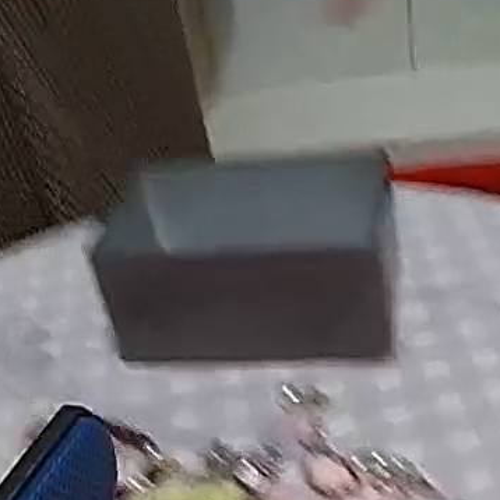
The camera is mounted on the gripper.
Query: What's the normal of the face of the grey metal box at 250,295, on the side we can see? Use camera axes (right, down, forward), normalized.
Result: (-0.19, 0.56, -0.81)
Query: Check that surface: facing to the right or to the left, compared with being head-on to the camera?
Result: Left
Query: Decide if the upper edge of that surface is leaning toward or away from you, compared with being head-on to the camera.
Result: Toward
